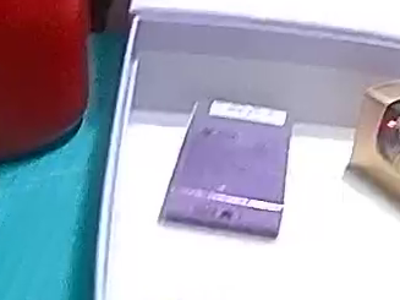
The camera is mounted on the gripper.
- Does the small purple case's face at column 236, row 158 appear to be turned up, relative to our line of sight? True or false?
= true
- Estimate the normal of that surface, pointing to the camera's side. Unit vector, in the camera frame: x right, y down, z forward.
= x=0.11, y=-0.85, z=-0.52
